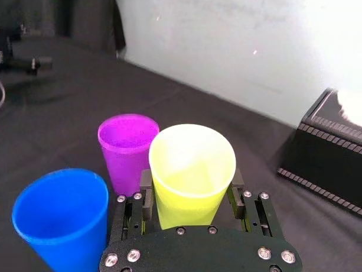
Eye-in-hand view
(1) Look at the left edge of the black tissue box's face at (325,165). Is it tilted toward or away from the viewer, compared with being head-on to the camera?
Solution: away
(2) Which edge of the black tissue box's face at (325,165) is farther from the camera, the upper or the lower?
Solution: lower
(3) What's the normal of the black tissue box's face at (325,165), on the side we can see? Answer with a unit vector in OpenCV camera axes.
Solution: x=-0.64, y=0.41, z=-0.65
